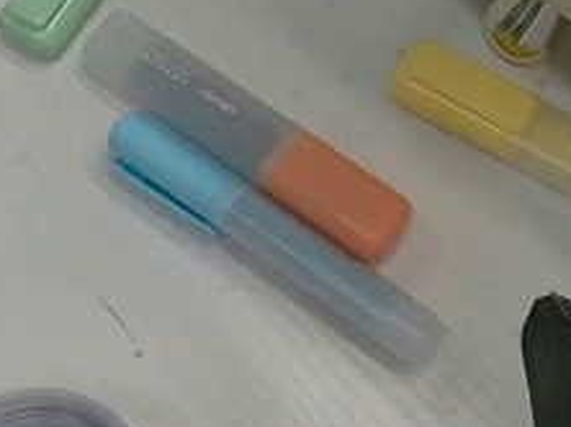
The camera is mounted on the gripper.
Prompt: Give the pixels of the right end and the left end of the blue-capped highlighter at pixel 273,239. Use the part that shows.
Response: 435,350 and 112,128

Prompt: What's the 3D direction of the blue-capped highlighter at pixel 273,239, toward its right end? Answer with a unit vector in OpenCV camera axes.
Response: x=0.82, y=0.56, z=-0.10

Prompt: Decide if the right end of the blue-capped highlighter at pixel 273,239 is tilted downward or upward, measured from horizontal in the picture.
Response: downward

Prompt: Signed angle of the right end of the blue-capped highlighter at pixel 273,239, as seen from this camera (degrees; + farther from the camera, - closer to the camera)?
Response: -6

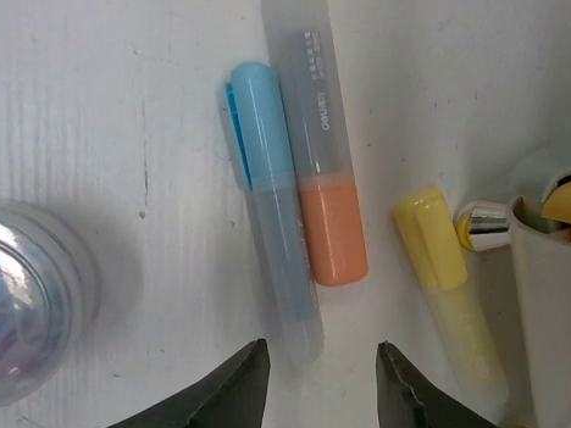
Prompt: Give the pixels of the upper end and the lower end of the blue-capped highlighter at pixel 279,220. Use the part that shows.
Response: 245,63 and 310,362

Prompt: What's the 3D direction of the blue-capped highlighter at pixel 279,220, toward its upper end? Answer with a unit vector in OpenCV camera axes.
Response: x=-0.20, y=-0.97, z=-0.16

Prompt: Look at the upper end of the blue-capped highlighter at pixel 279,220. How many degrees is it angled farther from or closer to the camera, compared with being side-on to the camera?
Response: closer to the camera by 11 degrees

